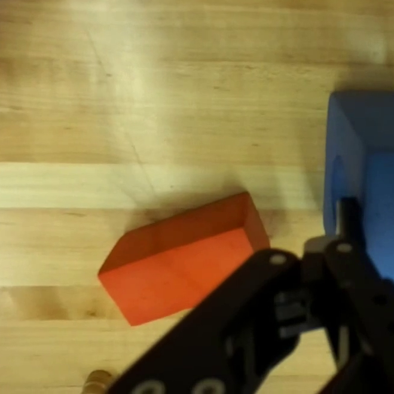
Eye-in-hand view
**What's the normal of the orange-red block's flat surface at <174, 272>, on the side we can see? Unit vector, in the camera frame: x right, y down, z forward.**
(-0.20, 0.45, -0.87)

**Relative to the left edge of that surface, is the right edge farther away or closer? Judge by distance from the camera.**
closer

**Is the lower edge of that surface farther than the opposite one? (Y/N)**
Y

